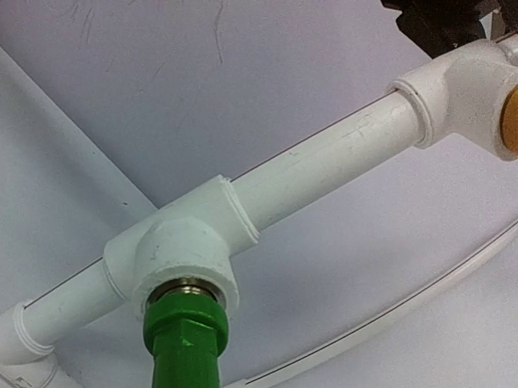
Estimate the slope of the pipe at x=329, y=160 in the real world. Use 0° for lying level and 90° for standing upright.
88°
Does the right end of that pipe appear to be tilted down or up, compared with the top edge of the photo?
up
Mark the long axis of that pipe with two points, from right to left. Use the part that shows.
x=415, y=112 and x=243, y=208
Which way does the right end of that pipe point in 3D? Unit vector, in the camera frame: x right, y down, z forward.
(0.87, -0.49, -0.01)
